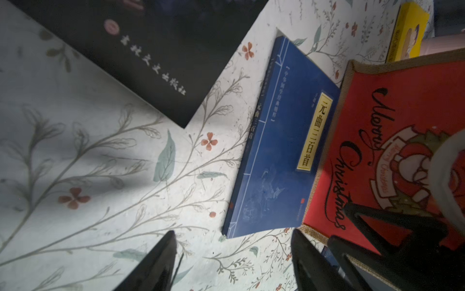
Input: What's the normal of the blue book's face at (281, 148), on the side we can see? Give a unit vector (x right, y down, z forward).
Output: (0.54, 0.26, -0.80)
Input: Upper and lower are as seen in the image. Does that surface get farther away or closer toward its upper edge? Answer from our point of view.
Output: Closer
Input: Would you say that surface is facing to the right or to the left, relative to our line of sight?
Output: Right
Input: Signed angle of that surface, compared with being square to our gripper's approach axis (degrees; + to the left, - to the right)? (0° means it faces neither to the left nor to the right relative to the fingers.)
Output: -33
